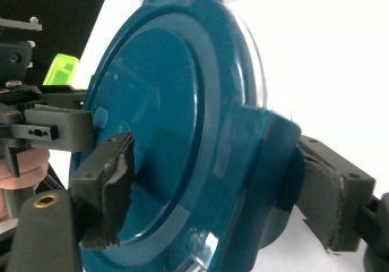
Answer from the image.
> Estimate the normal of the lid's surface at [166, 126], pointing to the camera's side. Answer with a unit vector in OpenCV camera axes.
x=-0.70, y=-0.20, z=-0.68
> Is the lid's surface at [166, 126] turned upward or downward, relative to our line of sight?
up
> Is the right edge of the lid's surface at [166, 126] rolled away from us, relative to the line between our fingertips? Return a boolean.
false
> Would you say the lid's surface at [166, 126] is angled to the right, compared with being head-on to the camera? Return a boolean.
false
